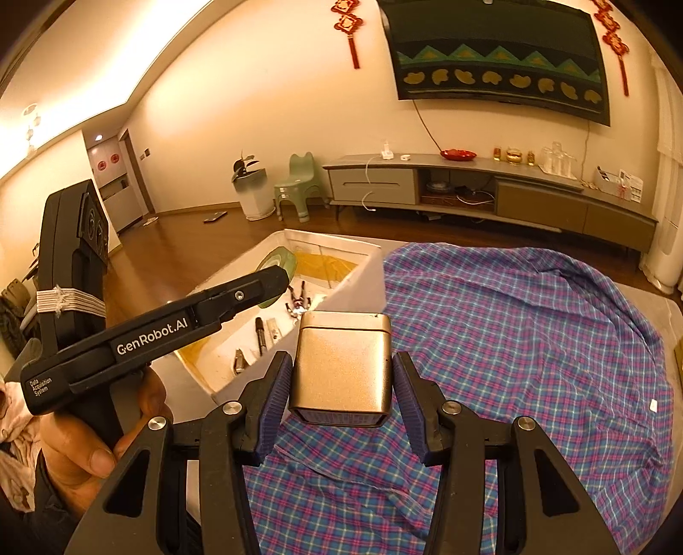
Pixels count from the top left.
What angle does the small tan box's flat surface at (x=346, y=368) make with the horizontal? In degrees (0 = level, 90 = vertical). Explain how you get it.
Normal (right, down, forward): x=-0.06, y=-0.65, z=-0.76
Up: x=-0.18, y=-0.81, z=-0.56
Result: 16 degrees
